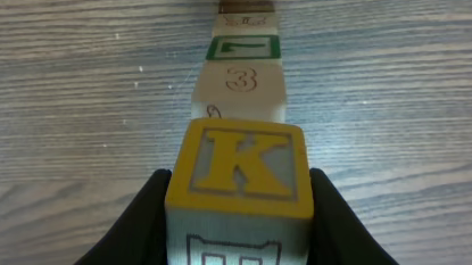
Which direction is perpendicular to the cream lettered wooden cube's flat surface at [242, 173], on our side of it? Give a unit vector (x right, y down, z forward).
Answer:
(0.02, -0.70, -0.71)
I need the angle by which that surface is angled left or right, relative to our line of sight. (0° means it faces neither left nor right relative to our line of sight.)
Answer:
2 degrees right
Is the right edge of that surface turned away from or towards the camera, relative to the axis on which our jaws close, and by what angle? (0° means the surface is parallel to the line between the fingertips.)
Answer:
0 degrees
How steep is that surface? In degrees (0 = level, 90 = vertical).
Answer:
78 degrees
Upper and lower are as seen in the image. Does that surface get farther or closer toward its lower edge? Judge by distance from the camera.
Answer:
Closer
